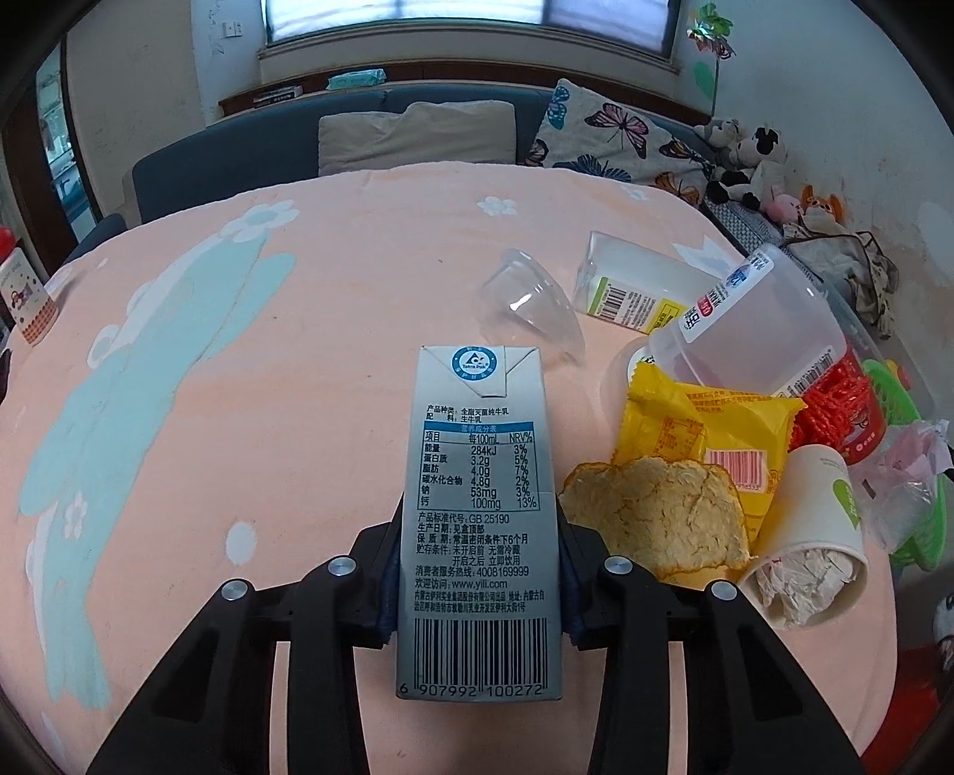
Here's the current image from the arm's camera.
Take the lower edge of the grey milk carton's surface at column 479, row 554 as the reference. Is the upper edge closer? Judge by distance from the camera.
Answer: No
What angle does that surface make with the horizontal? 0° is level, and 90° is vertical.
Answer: 3°
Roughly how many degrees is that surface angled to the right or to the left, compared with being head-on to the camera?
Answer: 0°
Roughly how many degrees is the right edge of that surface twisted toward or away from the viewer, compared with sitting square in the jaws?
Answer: 1° toward
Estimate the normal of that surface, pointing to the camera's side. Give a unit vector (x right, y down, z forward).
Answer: [0.00, -0.60, -0.80]
